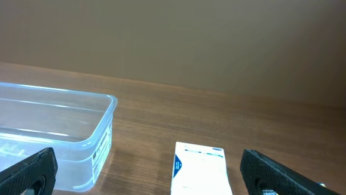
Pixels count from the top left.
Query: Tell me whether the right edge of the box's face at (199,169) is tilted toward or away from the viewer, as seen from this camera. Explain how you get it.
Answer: Normal (right, down, forward): (0.10, -0.89, -0.45)
Result: away from the viewer
